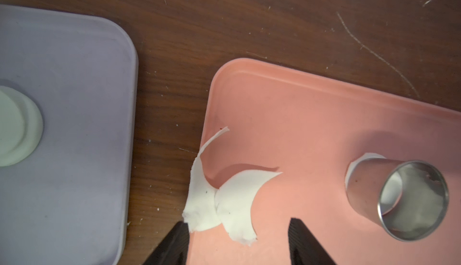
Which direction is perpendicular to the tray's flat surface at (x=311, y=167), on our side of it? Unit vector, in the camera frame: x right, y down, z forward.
x=0.11, y=-0.04, z=-0.99
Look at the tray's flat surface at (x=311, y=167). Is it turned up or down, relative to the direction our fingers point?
up
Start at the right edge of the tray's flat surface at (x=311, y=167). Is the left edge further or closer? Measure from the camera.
closer
